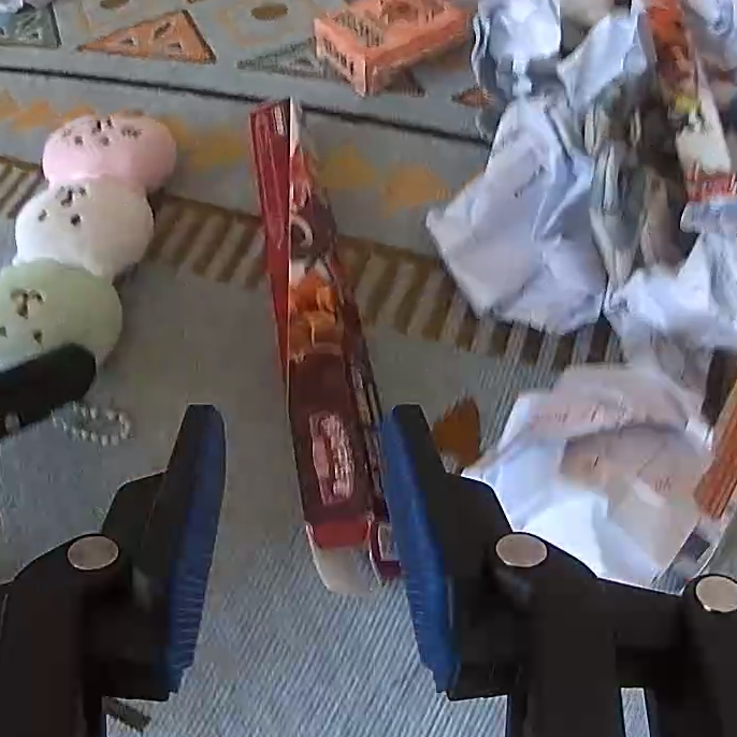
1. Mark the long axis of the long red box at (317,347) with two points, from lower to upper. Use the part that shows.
(364,590) and (270,103)
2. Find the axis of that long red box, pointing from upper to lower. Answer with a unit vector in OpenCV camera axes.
[0.21, 0.87, -0.45]
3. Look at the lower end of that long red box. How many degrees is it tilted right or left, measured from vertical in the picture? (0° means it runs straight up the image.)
11° right
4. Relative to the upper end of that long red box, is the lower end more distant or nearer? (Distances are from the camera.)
nearer
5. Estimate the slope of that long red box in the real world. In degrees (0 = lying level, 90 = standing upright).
2°
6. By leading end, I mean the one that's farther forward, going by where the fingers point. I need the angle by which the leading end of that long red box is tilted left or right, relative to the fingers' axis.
11° left
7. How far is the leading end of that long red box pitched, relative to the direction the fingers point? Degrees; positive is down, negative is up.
-37
